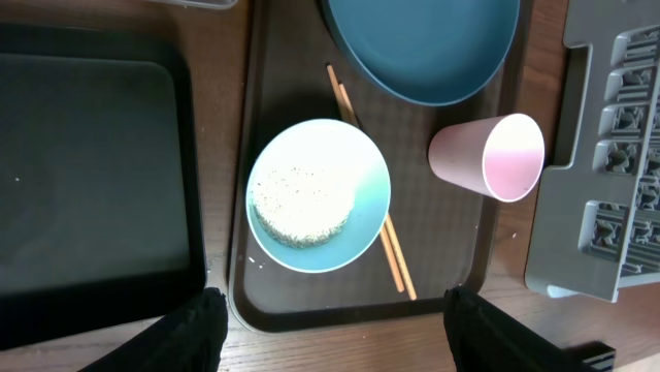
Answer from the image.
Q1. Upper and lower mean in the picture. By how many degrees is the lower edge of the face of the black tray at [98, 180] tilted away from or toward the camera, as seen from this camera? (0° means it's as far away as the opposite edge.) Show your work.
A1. Normal (right, down, forward): (0.40, 0.14, -0.90)
Result: away by 7°

